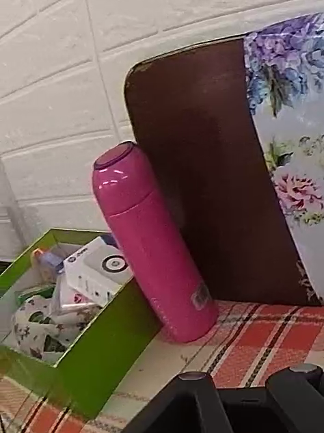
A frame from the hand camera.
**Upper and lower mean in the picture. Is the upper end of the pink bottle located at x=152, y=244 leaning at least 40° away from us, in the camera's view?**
No.

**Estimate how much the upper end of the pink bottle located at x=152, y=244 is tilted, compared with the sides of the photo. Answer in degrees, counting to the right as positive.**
-24

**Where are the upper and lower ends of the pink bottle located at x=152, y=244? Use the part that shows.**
x=114, y=147 and x=200, y=338

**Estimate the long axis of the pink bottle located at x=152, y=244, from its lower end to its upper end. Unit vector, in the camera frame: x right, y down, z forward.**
[-0.40, -0.85, -0.35]

